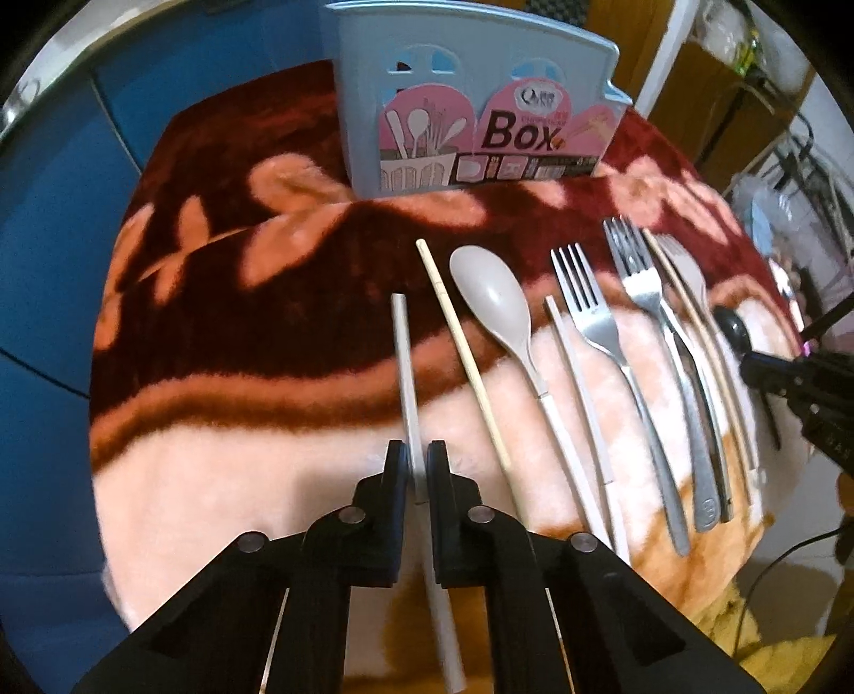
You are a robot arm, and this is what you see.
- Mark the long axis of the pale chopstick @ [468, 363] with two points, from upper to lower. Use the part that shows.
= [419, 239] and [513, 488]
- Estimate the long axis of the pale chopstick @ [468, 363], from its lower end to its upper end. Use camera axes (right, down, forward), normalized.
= x=-0.32, y=-0.91, z=0.27
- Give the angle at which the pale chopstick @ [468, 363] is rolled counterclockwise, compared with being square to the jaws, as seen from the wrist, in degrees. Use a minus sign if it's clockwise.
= 21
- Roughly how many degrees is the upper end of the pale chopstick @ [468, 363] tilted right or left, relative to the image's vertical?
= 21° left
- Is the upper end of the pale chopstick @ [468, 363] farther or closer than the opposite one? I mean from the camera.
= Farther
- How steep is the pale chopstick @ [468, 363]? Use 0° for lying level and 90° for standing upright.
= 5°
